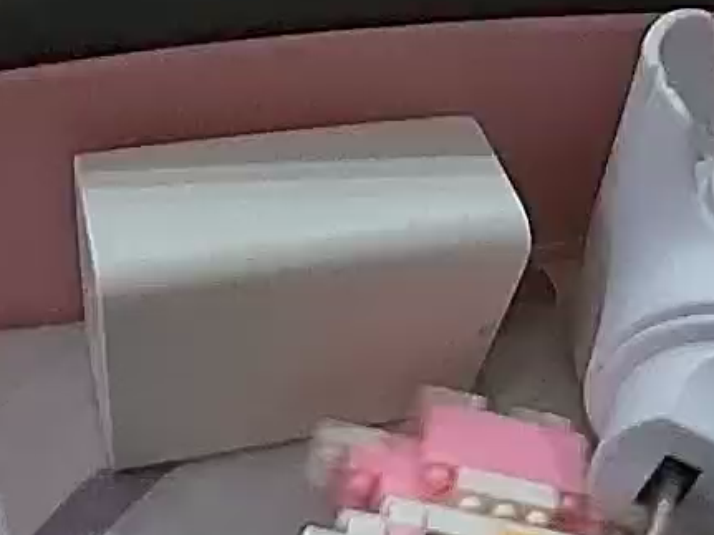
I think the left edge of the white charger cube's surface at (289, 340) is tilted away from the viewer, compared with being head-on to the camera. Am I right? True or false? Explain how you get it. Normal (right, down, forward): [0.26, 0.67, -0.70]
Result: false
